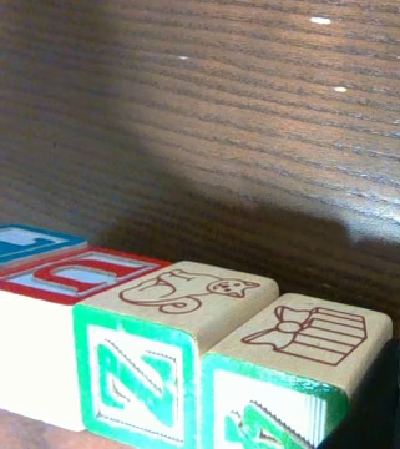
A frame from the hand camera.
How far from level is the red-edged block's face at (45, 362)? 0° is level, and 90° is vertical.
2°

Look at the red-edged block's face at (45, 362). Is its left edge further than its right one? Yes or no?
yes

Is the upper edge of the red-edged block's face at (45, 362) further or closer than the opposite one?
closer

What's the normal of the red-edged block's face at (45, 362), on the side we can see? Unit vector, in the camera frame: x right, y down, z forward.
[-0.67, 0.18, -0.72]

